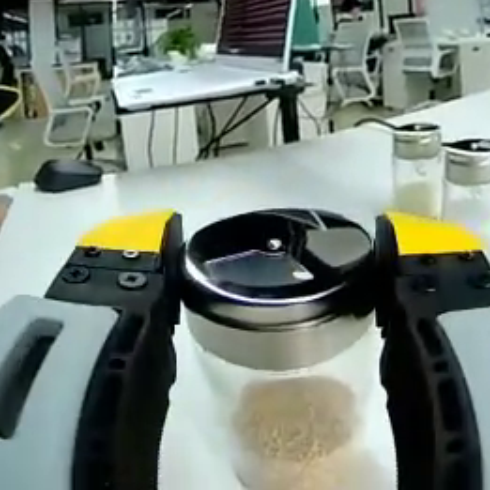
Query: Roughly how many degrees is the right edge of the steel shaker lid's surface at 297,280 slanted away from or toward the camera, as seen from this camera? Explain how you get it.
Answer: Normal (right, down, forward): x=-0.08, y=-0.77, z=-0.63
Result: 2 deg toward the camera
